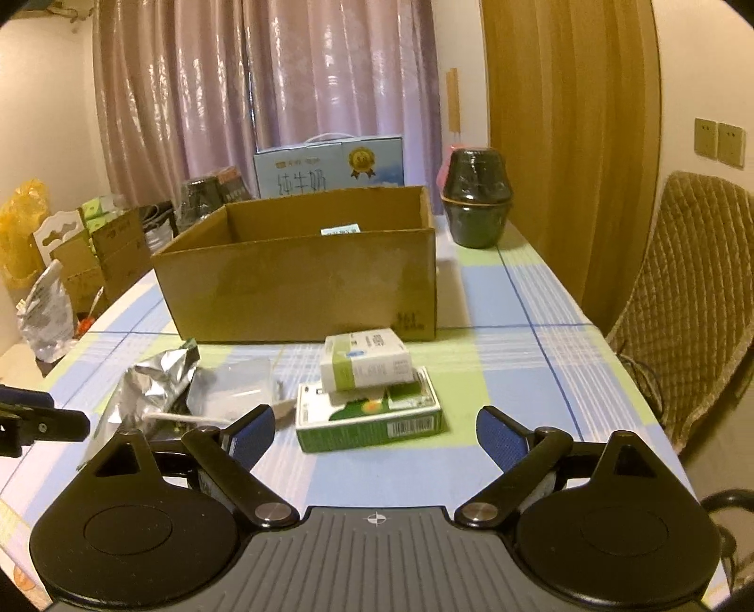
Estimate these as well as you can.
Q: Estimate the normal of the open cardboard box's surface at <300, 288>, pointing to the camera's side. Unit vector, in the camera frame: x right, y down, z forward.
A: (-0.08, 0.51, -0.85)
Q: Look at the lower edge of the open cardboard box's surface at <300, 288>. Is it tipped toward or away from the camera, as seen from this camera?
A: Away from the camera.
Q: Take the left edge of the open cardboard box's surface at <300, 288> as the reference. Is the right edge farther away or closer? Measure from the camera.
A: Closer.
